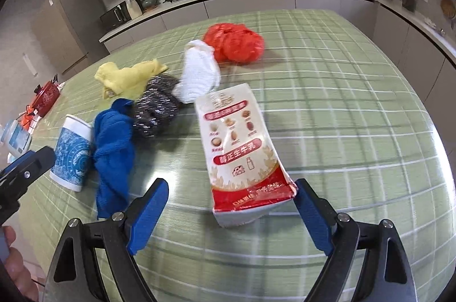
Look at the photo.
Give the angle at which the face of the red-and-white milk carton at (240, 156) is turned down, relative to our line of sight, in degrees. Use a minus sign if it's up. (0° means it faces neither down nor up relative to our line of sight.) -23
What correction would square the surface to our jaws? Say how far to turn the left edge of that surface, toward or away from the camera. Turn it toward the camera by 11°.
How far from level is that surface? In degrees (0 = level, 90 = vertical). 5°.
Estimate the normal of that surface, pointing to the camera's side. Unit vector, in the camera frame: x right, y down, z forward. x=-0.19, y=-0.42, z=-0.89
